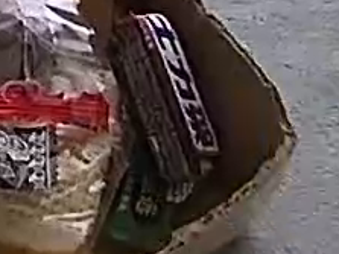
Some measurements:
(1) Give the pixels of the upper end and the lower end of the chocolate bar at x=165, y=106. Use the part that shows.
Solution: x=135, y=11 and x=194, y=200
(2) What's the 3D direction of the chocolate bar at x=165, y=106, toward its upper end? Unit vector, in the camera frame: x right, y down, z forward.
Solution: [-0.30, -0.95, -0.07]
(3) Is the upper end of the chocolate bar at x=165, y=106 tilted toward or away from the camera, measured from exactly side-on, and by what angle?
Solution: 3 deg toward
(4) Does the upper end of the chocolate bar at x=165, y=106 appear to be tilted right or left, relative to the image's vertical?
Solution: left
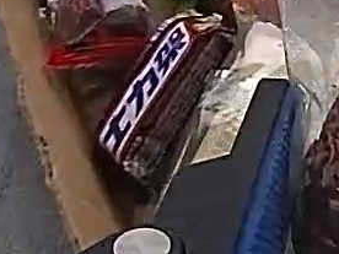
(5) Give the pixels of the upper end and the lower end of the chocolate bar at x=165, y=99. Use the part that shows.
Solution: x=214, y=7 and x=117, y=191
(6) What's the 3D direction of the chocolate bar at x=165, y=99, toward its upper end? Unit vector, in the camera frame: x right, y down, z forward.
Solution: [0.47, -0.88, 0.02]
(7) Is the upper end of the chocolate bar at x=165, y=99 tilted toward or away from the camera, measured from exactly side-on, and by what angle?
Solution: 3 deg away
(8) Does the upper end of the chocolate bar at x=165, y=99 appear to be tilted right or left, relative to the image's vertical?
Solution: right
